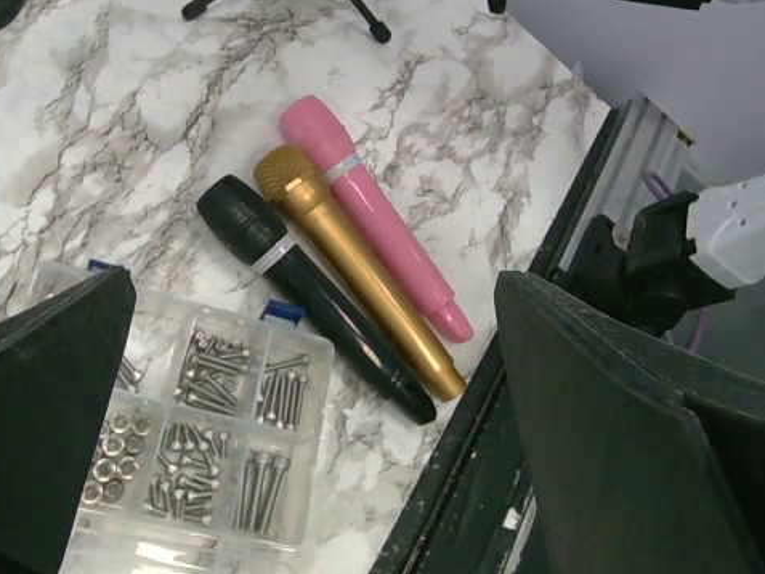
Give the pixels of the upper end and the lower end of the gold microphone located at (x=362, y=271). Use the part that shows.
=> (x=270, y=152) and (x=458, y=395)
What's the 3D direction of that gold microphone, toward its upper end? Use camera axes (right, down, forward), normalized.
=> (-0.60, -0.78, -0.17)
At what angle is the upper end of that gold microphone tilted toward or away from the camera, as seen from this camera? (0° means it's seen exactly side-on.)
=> Toward the camera by 8 degrees.
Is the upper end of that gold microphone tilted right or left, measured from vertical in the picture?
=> Left.
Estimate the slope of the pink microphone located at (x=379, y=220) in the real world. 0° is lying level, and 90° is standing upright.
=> 5 degrees.
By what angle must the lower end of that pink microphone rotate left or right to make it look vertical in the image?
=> Turn it left by 35 degrees.
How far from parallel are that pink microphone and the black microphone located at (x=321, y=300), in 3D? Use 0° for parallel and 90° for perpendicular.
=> 10 degrees.
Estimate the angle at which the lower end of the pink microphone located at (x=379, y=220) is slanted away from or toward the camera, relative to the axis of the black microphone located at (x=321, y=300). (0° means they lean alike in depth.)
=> Toward the camera by 6 degrees.
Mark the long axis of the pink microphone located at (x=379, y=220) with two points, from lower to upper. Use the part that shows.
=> (x=463, y=342) and (x=296, y=101)
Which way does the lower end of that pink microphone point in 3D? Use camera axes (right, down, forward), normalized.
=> (0.56, 0.81, 0.14)
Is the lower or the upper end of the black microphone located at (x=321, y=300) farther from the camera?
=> The lower end.
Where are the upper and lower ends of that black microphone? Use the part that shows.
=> (x=211, y=186) and (x=434, y=418)
